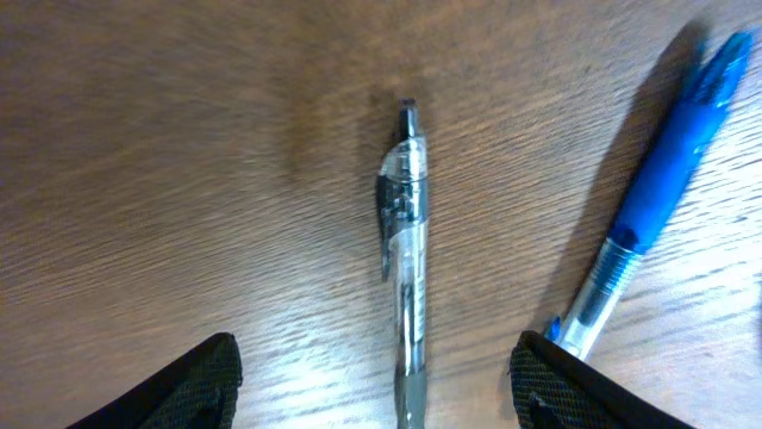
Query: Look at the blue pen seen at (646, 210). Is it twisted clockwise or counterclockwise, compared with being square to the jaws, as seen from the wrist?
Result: clockwise
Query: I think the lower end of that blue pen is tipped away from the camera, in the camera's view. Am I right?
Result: yep
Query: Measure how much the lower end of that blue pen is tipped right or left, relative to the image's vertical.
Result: left by 29 degrees
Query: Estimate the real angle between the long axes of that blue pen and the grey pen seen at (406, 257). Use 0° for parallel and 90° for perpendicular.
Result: 14 degrees
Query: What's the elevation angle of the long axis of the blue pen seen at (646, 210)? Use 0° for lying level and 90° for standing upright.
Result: 2 degrees
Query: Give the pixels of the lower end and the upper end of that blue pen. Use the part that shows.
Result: (567, 351) and (746, 33)
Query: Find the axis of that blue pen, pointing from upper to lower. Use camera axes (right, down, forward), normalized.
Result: (-0.18, 0.87, 0.45)
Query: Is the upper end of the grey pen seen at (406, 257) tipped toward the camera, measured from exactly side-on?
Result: yep
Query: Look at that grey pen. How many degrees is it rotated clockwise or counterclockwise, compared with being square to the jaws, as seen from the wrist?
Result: counterclockwise by 4 degrees
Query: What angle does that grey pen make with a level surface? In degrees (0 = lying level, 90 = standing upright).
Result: 1 degree
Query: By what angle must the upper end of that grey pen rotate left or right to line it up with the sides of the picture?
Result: turn it right by 2 degrees
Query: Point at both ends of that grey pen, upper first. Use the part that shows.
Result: (401, 99) and (412, 428)
